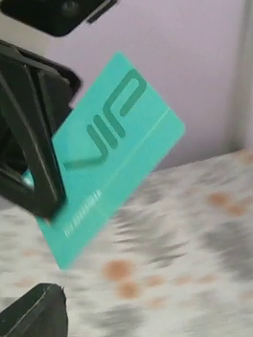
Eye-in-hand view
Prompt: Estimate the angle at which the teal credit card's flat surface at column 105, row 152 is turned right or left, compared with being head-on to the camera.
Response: left by 42 degrees

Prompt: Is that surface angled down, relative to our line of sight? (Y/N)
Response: N

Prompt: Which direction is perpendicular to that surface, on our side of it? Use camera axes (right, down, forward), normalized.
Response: (-0.62, -0.13, -0.77)

